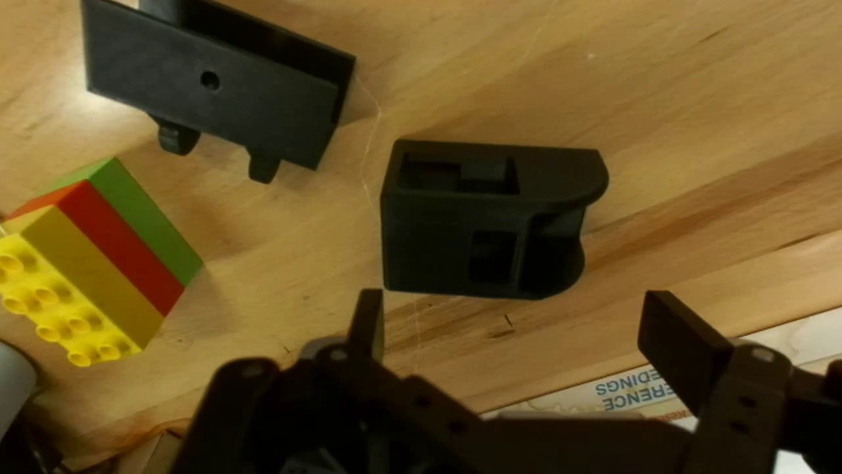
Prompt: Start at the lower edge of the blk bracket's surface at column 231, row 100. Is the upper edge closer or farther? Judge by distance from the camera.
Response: Closer

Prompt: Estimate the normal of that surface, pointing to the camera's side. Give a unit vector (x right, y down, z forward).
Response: x=-0.03, y=0.59, z=-0.81

